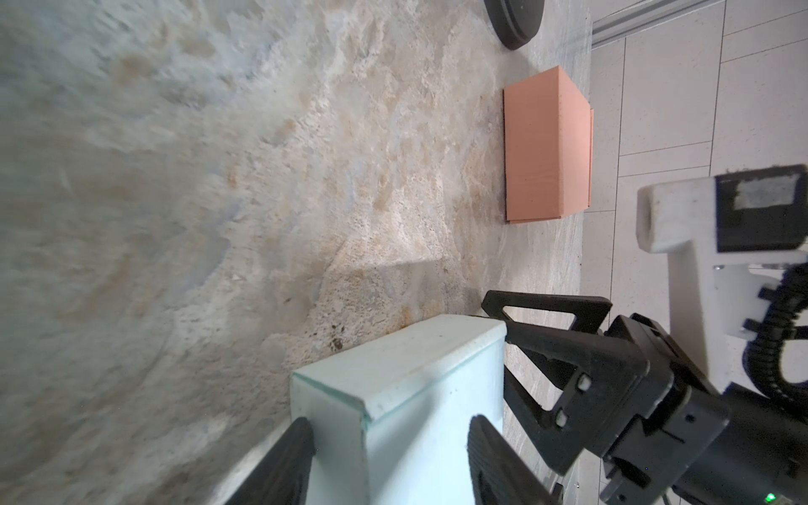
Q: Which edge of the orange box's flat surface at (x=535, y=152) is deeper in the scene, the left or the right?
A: left
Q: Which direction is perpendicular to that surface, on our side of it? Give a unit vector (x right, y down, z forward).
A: (-0.66, 0.16, -0.73)
